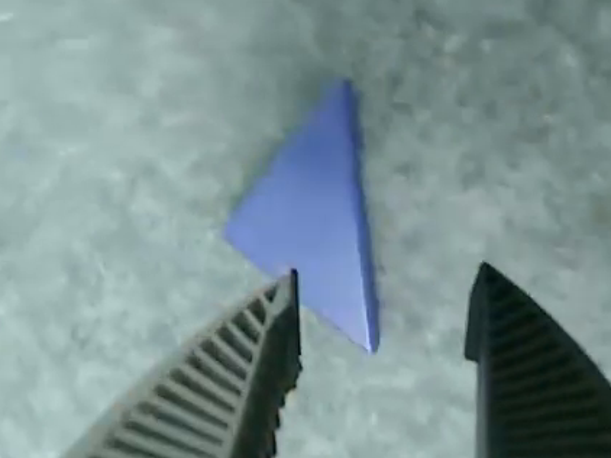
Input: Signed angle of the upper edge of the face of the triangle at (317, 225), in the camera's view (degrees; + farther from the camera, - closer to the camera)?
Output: -17
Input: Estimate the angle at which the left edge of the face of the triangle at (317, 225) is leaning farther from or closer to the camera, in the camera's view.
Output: 18° farther
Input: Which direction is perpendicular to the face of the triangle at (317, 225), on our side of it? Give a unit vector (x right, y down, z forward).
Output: (-0.31, 0.29, -0.91)
